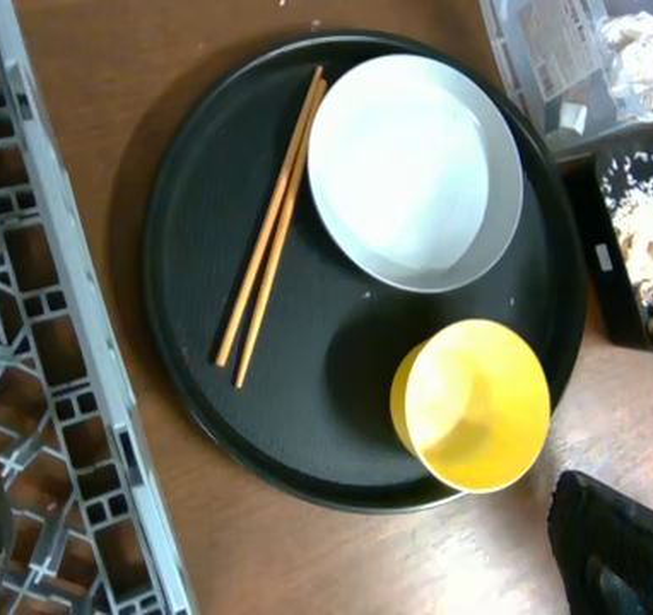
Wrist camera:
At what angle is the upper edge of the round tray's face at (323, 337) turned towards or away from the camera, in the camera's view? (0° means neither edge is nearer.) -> away by 3°
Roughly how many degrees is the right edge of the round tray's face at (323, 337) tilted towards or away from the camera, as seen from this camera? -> away by 20°
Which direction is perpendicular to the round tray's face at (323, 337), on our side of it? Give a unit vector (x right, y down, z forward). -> x=0.35, y=-0.10, z=-0.93
